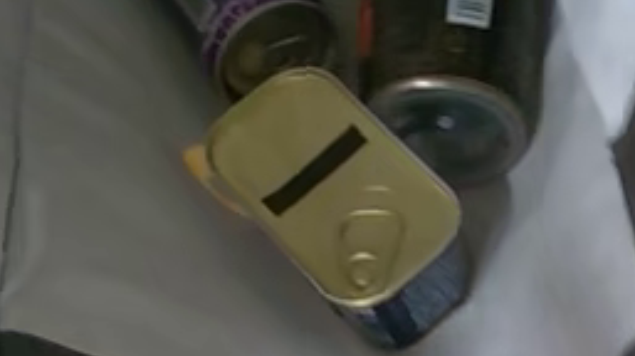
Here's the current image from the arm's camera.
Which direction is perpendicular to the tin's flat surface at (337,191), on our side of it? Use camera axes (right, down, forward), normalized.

x=-0.31, y=-0.54, z=-0.79

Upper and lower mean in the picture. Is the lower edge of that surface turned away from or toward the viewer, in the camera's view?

toward

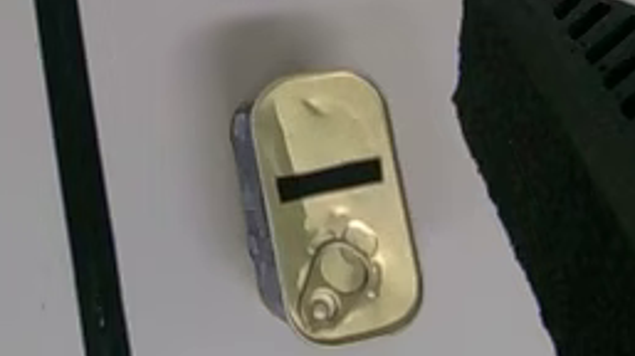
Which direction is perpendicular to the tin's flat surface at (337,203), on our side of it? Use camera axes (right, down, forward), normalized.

x=0.30, y=-0.01, z=-0.95

